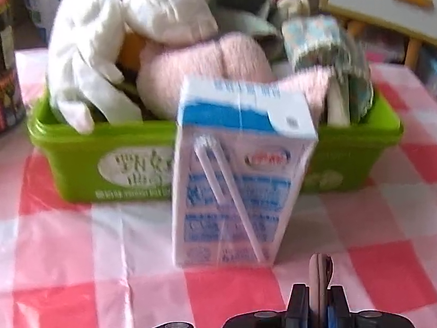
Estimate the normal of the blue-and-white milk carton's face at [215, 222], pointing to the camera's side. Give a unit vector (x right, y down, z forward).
[0.05, 0.66, -0.75]
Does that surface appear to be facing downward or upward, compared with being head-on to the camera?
Down
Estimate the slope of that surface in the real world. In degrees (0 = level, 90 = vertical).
89 deg
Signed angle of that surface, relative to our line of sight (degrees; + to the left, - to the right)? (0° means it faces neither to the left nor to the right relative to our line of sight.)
-5
